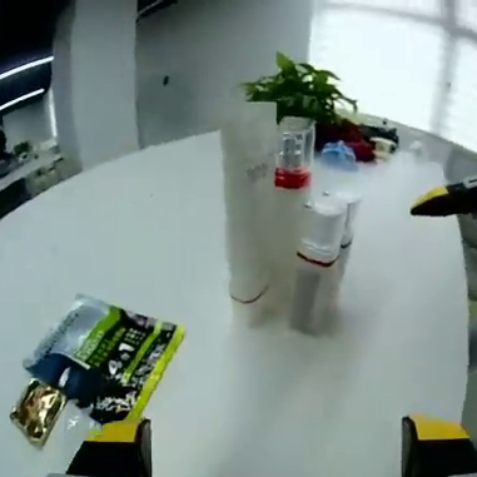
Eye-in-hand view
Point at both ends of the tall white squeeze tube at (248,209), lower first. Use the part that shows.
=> (248,318) and (252,102)
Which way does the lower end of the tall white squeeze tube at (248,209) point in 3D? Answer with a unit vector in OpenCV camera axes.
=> x=0.01, y=0.87, z=0.49
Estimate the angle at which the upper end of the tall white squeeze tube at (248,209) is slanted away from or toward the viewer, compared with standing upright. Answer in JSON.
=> {"direction": "away", "degrees": 2}
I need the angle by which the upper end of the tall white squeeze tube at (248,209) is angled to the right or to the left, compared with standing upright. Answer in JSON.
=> {"direction": "none", "degrees": 0}
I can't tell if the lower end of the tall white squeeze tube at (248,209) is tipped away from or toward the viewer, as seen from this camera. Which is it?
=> away
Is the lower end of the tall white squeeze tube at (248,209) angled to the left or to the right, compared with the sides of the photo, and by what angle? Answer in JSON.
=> {"direction": "left", "degrees": 1}
